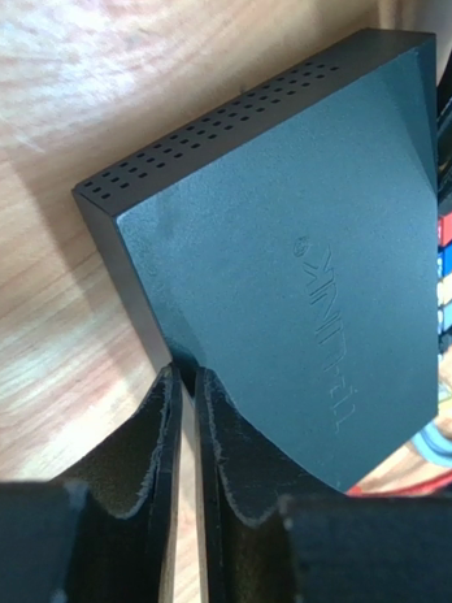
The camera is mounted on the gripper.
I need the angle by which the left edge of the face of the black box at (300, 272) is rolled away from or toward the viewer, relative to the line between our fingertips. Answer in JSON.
{"direction": "toward", "degrees": 31}
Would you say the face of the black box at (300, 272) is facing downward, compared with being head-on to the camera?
yes
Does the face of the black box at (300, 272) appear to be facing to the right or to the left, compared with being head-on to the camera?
right
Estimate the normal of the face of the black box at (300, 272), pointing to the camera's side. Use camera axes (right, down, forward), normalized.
[0.55, 0.40, -0.74]
